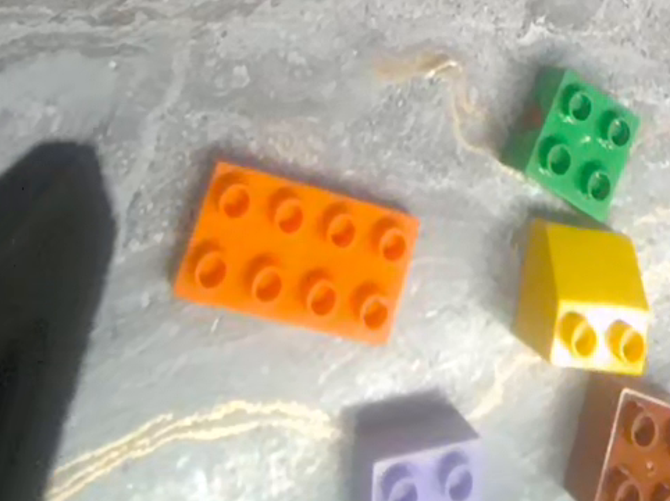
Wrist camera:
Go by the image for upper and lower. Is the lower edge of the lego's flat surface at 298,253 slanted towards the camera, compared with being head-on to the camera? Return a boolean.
false

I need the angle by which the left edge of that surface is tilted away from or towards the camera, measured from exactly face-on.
10° towards the camera

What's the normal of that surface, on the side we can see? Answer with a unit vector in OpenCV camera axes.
[0.20, 0.19, -0.96]

